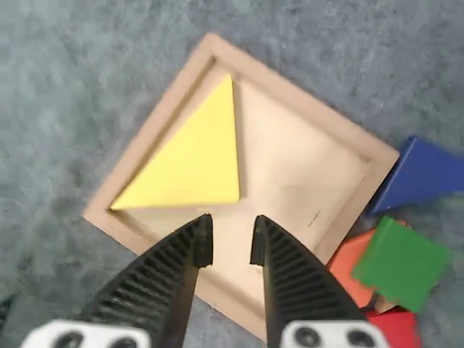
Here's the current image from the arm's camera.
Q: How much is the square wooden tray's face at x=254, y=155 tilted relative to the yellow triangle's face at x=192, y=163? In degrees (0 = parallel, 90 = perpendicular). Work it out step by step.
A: Normal (right, down, forward): x=-0.08, y=0.00, z=-1.00
Other normal: x=-0.11, y=-0.02, z=-0.99
Result: 2°.
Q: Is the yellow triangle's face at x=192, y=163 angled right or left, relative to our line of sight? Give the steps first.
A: Normal (right, down, forward): x=-0.11, y=-0.02, z=-0.99
Result: Left.
